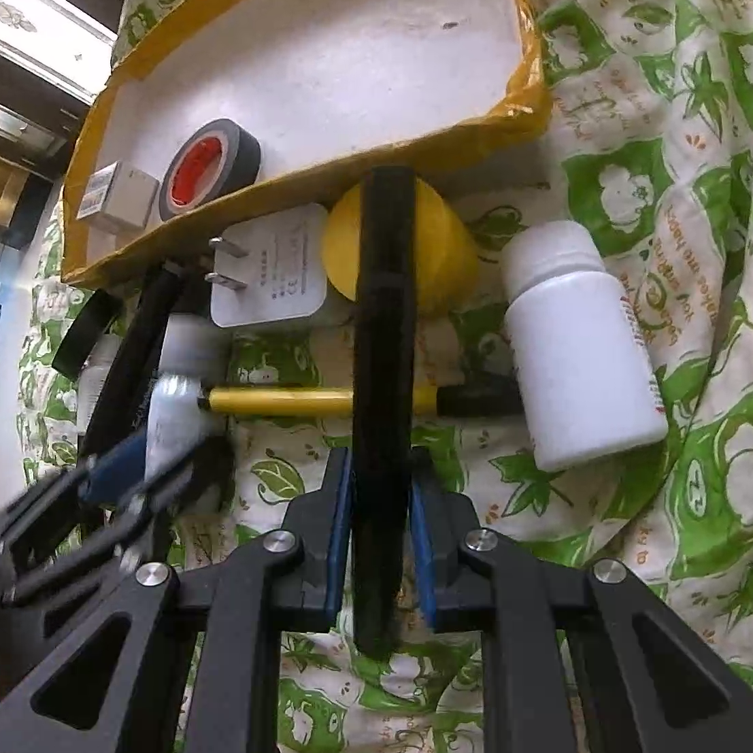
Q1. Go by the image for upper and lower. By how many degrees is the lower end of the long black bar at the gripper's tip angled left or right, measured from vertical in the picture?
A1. Left by 2 degrees.

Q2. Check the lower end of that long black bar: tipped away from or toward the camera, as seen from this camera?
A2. Away.

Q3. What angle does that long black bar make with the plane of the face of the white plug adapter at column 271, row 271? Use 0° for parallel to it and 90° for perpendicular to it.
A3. 4 degrees.

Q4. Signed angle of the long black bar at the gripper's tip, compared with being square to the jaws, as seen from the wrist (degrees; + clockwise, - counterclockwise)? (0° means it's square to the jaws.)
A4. 2

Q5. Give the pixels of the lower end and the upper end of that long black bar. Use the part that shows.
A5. column 374, row 658 and column 389, row 166

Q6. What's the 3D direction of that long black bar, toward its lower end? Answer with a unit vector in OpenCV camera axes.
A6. [-0.03, 1.00, 0.09]

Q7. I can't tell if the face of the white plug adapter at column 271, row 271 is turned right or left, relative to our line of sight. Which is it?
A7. Left.

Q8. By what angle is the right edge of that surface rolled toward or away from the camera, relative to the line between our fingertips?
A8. Toward by 22 degrees.

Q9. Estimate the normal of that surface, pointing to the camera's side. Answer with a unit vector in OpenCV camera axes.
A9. [-0.38, 0.00, -0.92]

